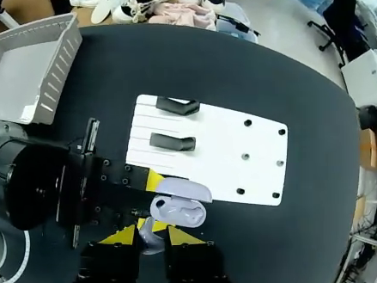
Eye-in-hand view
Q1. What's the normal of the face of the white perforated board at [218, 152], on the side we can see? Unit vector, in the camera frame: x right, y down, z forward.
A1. [0.14, -0.15, -0.98]

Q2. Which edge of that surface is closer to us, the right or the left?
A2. The left edge

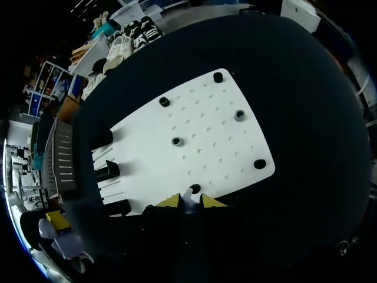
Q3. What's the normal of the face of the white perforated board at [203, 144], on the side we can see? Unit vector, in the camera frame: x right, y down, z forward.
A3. [-0.28, -0.13, -0.95]

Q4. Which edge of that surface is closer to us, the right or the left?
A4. The right edge

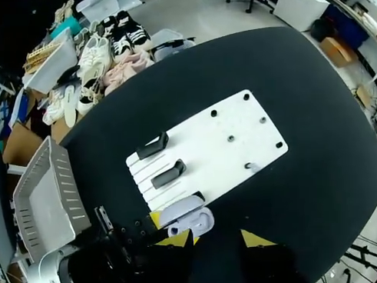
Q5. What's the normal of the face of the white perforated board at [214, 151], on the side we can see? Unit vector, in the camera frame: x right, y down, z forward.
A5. [-0.11, -0.26, -0.96]

